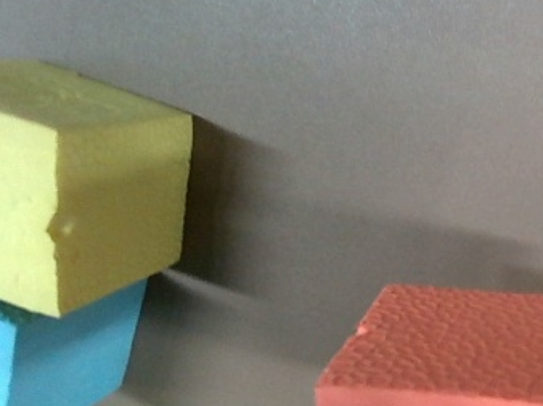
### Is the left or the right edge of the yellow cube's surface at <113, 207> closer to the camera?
Left.

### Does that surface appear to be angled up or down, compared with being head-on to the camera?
Down.

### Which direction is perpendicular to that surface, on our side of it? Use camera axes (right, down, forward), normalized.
(0.85, 0.29, -0.43)

